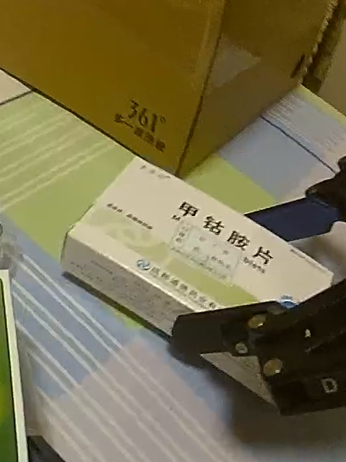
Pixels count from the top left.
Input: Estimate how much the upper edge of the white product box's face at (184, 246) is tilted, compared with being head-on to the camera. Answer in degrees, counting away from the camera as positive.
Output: 42
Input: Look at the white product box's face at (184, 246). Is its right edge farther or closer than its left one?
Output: farther
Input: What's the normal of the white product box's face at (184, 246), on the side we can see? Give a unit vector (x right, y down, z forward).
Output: [0.26, -0.66, -0.70]
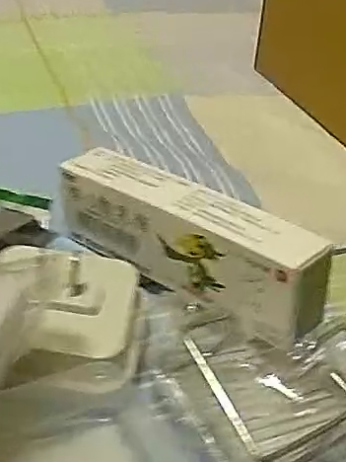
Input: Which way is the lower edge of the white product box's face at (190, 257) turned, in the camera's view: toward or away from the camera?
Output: away from the camera
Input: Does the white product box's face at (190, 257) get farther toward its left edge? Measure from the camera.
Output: yes
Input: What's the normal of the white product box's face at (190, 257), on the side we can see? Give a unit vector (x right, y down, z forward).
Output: [-0.67, 0.36, -0.66]
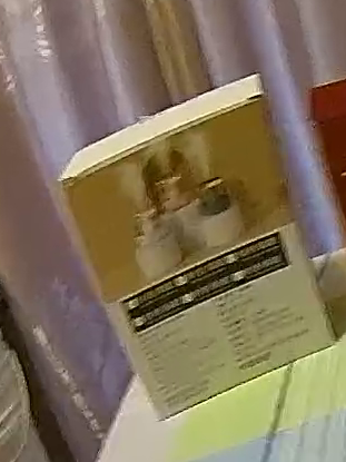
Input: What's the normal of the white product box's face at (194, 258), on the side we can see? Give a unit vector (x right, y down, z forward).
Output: [-0.07, 0.24, -0.97]
